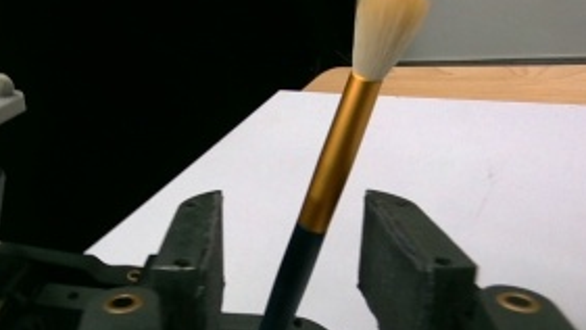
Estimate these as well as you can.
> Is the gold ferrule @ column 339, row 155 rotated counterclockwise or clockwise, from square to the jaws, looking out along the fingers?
clockwise
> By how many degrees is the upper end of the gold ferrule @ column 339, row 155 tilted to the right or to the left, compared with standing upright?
to the right by 39 degrees
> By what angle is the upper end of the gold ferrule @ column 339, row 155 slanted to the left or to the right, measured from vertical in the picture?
to the right by 21 degrees
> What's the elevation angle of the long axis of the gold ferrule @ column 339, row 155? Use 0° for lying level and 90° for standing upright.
51 degrees
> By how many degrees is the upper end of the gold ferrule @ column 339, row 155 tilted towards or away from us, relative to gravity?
away from us by 2 degrees
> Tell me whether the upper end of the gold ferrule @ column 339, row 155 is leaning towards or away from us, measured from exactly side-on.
towards us
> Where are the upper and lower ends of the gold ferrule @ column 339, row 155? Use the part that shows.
column 369, row 76 and column 309, row 231
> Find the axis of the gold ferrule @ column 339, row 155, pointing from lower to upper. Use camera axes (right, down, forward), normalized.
[0.29, -0.86, -0.42]
